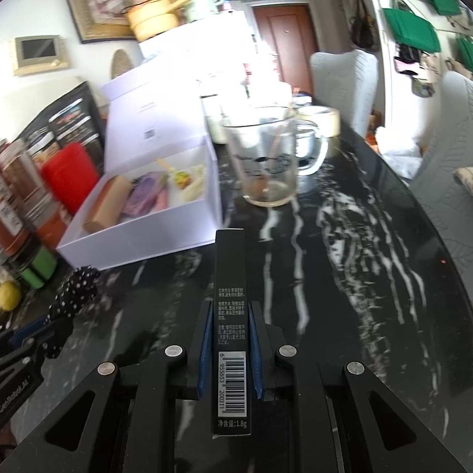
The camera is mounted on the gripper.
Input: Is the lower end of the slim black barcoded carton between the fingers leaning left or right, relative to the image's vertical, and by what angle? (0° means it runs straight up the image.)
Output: Right by 1°
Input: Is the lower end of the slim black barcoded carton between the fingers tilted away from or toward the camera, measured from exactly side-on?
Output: Toward the camera
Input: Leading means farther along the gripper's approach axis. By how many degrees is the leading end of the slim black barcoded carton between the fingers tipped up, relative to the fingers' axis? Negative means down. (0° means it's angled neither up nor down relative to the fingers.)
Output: 39
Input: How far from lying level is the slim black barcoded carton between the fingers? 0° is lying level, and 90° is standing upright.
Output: 7°
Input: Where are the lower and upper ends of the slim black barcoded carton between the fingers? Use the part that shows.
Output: (233, 435) and (228, 229)
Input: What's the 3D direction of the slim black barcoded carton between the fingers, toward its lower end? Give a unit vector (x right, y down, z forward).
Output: x=0.04, y=0.78, z=-0.63
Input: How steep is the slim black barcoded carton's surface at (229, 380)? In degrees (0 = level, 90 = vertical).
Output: 14°
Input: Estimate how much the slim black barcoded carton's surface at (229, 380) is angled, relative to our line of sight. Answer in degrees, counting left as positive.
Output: 1
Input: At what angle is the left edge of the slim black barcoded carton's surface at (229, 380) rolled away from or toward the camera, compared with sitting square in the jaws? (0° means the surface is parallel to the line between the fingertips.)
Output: Away from the camera by 1°
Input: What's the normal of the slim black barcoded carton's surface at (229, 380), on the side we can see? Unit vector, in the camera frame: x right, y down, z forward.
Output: x=0.01, y=-0.65, z=-0.76
